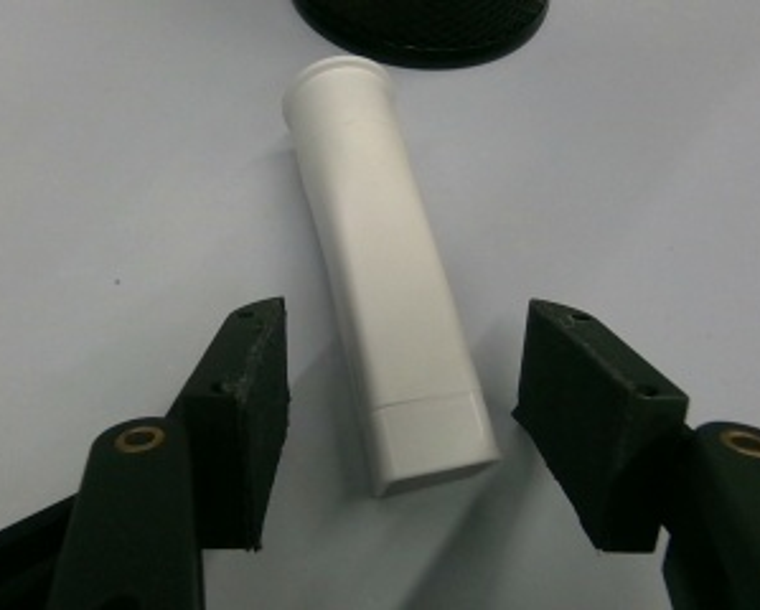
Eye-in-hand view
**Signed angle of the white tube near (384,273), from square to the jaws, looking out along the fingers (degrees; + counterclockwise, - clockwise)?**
18

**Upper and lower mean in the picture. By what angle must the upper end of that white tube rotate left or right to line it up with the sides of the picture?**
turn it 16 degrees right

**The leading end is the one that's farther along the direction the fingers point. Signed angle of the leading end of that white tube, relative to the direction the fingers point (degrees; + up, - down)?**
48

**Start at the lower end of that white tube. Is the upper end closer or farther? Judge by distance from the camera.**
farther

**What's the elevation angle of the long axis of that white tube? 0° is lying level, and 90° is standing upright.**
3 degrees

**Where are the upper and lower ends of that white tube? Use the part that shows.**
(322,61) and (444,480)

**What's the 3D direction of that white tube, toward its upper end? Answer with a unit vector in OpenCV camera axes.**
[-0.25, -0.89, 0.39]

